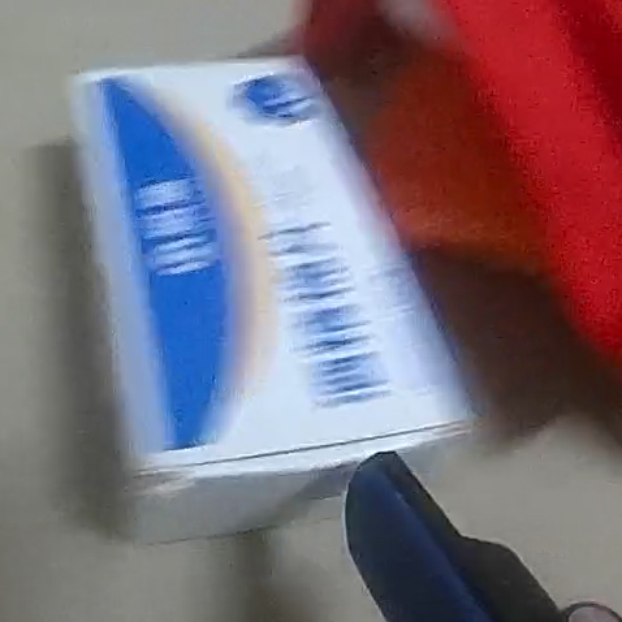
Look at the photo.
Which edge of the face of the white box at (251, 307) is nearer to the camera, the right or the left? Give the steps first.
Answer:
Normal (right, down, forward): (0.20, -0.60, -0.78)
Result: the left edge
